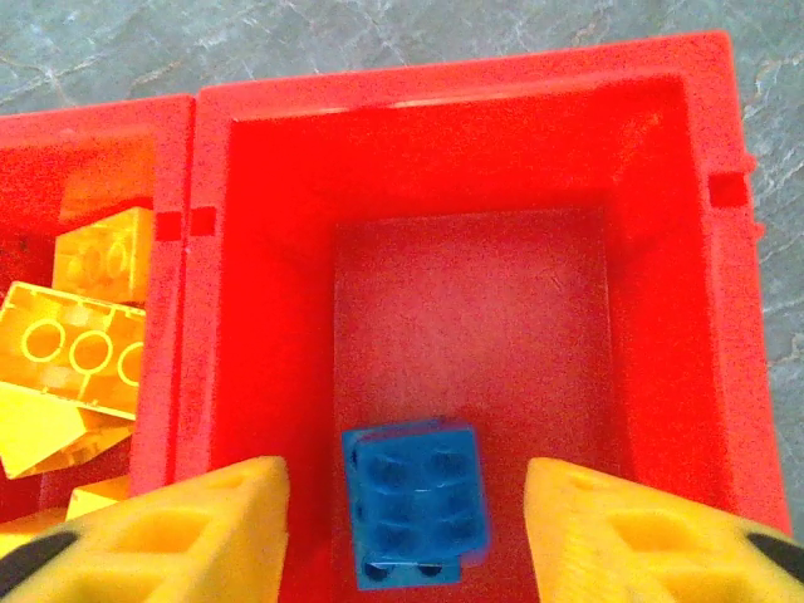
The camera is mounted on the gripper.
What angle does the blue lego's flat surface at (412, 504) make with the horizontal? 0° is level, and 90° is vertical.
7 degrees
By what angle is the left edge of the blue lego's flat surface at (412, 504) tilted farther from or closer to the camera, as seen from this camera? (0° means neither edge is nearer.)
5 degrees farther from the camera
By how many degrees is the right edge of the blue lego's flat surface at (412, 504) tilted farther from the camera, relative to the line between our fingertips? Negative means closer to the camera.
-6
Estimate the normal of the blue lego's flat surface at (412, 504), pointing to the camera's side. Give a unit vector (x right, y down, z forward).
x=-0.11, y=-0.27, z=-0.96
